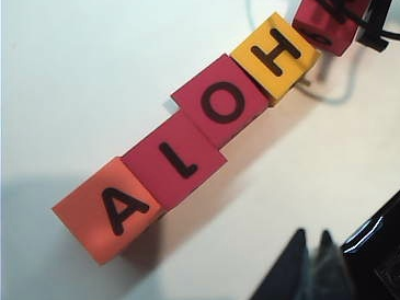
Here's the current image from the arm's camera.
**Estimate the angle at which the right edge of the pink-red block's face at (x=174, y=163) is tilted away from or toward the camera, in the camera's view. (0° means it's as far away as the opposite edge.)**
6 deg toward

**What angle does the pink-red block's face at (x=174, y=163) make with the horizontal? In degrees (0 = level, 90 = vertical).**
5 deg

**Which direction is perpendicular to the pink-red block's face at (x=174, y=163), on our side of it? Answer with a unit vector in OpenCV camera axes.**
x=-0.06, y=0.06, z=-1.00

